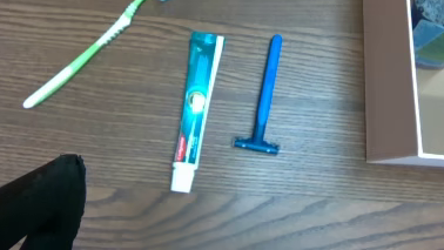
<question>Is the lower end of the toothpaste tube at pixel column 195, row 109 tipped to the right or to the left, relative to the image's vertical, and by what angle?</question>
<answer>left by 10°</answer>
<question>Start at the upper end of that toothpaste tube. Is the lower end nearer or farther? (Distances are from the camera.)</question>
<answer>nearer</answer>
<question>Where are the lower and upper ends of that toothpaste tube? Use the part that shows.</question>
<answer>column 181, row 191 and column 207, row 32</answer>
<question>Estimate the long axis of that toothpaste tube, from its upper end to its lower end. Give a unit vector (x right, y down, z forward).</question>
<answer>x=-0.12, y=0.96, z=-0.23</answer>
